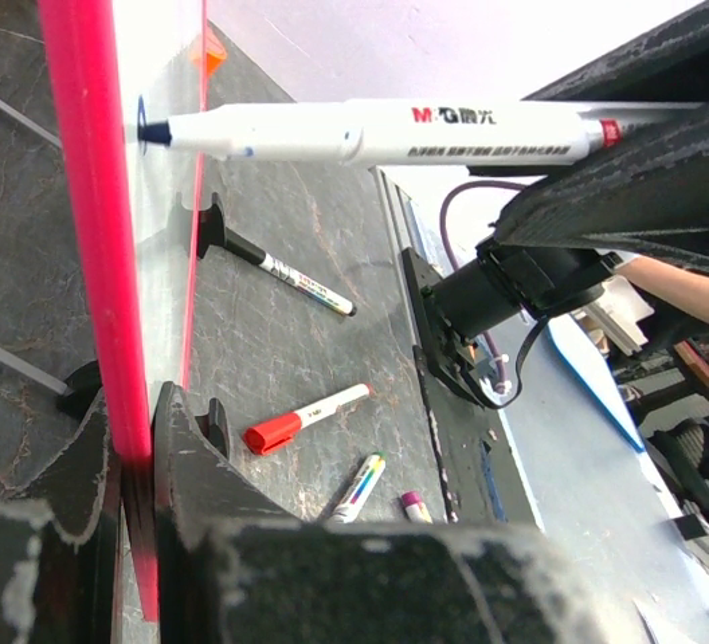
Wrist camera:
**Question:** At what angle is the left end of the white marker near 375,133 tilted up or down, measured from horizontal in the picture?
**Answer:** down by 1°

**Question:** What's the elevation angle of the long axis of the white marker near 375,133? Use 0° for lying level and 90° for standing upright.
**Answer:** 32°

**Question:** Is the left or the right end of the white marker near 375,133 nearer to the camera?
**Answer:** left

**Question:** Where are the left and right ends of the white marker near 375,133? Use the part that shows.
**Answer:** 137,136 and 693,129

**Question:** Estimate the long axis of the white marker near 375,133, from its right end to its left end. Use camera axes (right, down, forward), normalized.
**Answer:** x=-0.88, y=0.06, z=-0.47

